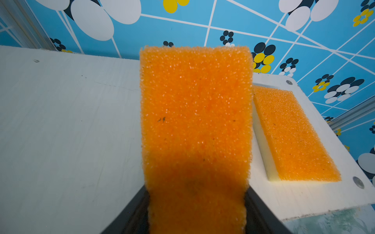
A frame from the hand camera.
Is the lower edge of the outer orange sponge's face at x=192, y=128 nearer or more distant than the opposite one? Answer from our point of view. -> more distant
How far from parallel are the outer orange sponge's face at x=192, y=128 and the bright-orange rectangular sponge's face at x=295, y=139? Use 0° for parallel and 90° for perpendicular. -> 38°
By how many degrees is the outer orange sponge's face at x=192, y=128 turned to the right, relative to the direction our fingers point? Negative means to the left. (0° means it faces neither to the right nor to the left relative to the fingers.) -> 2
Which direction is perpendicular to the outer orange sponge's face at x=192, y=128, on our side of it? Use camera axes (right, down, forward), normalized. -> x=-0.02, y=0.07, z=-1.00
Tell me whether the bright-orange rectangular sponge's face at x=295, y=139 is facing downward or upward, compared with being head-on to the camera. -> upward
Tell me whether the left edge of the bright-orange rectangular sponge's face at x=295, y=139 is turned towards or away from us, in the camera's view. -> towards us
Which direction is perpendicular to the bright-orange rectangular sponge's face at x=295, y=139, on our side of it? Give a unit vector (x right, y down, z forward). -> x=0.14, y=-0.54, z=-0.83
